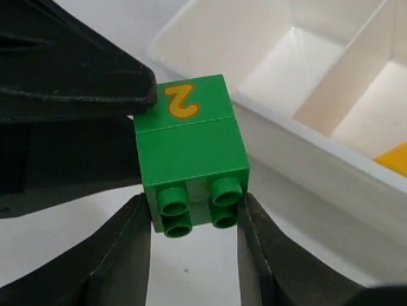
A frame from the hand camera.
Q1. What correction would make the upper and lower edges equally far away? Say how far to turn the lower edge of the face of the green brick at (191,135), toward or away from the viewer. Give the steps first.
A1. Normal (right, down, forward): x=0.01, y=-0.57, z=-0.82
Result: turn it 37 degrees away from the viewer

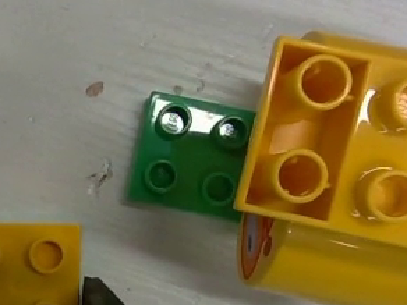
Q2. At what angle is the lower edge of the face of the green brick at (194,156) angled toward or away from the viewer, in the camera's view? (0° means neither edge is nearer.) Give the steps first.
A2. Normal (right, down, forward): x=0.08, y=-0.10, z=-0.99
Result: 5 degrees toward

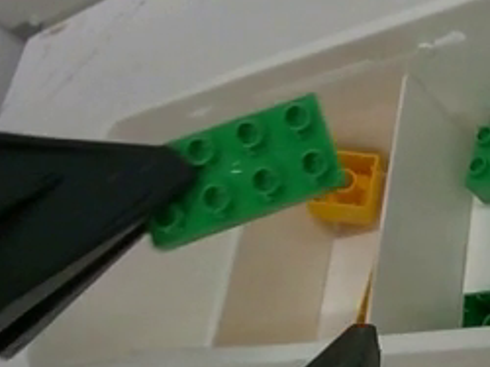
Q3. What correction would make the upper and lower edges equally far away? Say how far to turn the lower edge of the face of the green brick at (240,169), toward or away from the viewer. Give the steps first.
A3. Normal (right, down, forward): x=-0.19, y=-0.29, z=-0.94
Result: turn it 18 degrees away from the viewer

